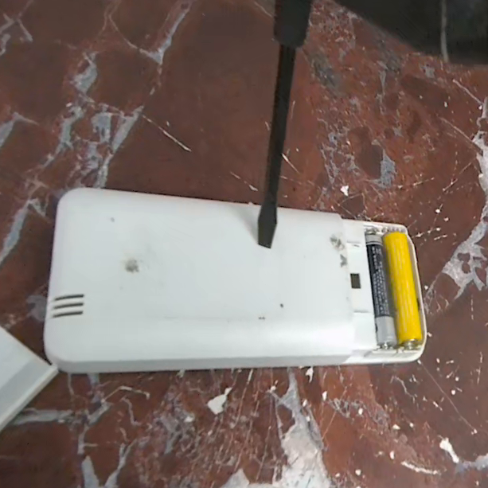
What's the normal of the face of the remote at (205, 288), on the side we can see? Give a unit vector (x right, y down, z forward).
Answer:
[0.23, -0.41, -0.89]
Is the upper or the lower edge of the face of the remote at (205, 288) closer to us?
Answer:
Lower.
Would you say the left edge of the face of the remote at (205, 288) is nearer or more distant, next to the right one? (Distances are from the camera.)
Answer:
Nearer.
